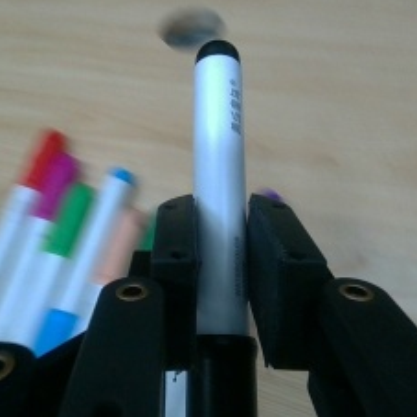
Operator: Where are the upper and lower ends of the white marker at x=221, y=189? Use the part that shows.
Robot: x=217, y=41 and x=224, y=333
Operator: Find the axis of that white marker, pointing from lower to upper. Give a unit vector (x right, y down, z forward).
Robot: x=-0.01, y=-0.96, z=0.30
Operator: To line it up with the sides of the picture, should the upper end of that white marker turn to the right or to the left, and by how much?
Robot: Turn it 1 degree to the right
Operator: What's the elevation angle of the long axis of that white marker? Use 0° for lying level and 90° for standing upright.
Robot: 13 degrees
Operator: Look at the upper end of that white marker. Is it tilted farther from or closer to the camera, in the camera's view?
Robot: Farther from the camera
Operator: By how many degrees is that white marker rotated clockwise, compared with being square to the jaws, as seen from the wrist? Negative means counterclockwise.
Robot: 0
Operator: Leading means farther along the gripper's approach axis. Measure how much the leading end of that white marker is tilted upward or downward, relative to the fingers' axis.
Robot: 55 degrees upward
